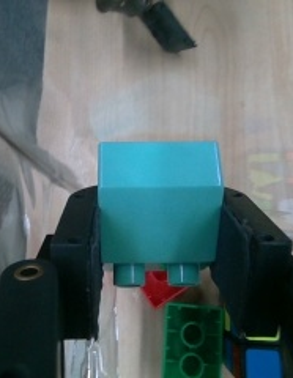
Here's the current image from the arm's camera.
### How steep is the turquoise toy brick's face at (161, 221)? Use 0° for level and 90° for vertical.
24 degrees

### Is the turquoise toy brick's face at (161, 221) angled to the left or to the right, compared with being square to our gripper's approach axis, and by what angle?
To the left by 3 degrees

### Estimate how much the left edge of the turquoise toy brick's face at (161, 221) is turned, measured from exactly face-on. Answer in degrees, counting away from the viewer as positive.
-4

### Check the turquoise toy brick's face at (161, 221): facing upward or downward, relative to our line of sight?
Downward

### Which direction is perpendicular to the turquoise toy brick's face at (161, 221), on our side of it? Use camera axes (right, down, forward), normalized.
(0.02, 0.15, -0.99)

